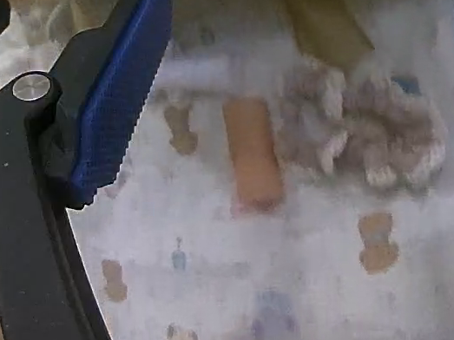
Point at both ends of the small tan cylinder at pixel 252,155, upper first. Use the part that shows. 242,96 and 263,212
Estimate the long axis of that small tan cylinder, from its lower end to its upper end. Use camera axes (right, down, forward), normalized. (-0.15, -0.99, -0.01)
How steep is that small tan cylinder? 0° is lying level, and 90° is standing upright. 1 deg
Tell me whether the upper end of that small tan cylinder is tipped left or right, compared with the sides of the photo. Left
